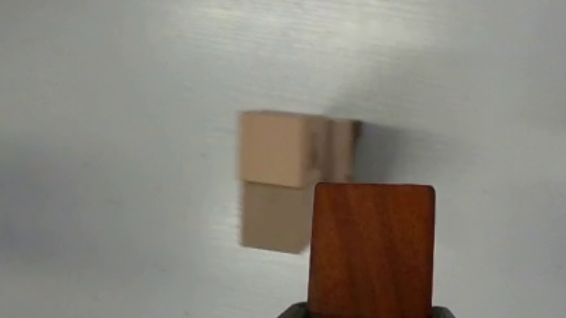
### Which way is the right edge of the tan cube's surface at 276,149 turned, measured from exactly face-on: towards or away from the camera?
Towards

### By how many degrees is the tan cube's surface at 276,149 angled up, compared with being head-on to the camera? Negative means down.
-5

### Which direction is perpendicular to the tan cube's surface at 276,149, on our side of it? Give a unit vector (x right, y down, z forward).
x=-0.37, y=0.10, z=-0.92

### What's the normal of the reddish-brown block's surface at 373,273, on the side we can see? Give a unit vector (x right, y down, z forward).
x=-0.20, y=-0.25, z=-0.95

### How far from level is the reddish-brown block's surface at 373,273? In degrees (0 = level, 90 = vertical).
23°

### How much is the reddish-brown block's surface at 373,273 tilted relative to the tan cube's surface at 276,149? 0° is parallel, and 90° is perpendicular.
22°

